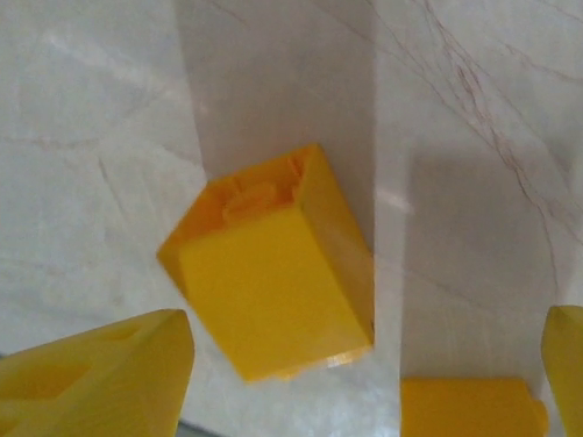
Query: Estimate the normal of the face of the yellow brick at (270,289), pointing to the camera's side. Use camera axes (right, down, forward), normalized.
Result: x=-0.13, y=0.50, z=-0.85
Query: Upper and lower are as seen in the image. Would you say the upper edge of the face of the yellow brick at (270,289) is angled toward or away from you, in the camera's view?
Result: Toward
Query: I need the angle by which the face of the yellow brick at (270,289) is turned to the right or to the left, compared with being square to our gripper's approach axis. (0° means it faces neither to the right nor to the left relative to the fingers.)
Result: 0°
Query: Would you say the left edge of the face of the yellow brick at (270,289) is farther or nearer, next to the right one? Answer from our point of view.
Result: Farther
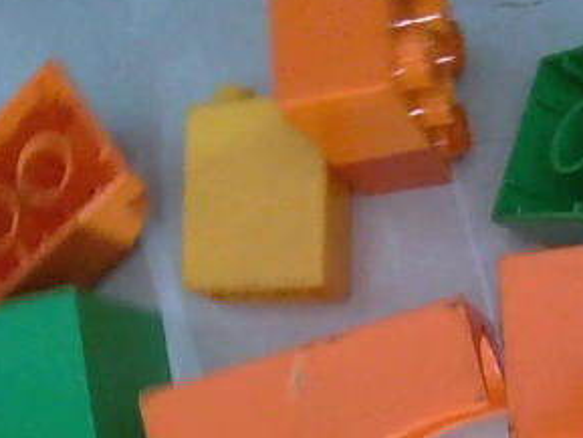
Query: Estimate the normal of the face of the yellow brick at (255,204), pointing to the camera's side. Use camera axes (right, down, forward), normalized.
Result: x=-0.38, y=-0.23, z=-0.90
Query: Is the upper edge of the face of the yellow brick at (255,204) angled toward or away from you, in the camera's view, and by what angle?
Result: Away by 16°
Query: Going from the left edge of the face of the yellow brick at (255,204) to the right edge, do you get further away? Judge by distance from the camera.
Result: No
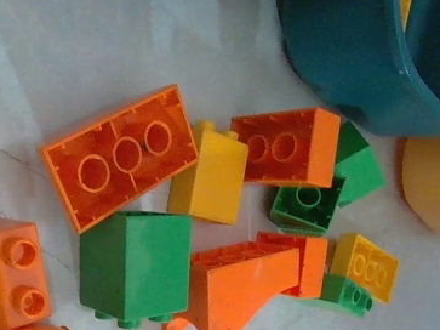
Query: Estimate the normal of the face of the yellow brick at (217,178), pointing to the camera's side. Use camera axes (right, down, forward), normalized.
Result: x=0.72, y=0.00, z=-0.69
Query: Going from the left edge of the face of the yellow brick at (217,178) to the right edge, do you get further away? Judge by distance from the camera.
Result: Yes
